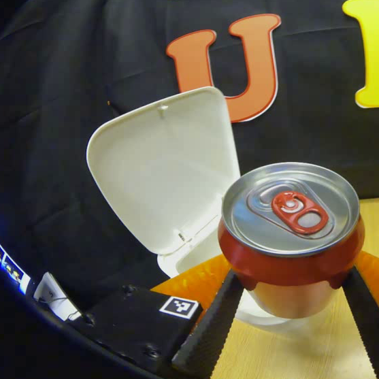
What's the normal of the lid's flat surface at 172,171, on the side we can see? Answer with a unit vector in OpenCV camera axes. [0.64, 0.26, -0.72]
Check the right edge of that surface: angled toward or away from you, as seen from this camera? Away.
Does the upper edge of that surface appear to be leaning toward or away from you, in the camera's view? Toward.
